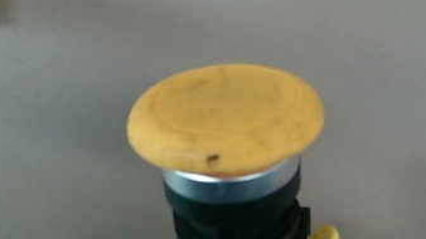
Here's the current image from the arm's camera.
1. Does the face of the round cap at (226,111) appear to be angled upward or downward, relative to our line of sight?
Upward
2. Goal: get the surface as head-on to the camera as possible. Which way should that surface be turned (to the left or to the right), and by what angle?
Turn it 7° to the right
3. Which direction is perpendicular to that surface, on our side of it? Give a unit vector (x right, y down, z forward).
(-0.09, -0.81, -0.58)
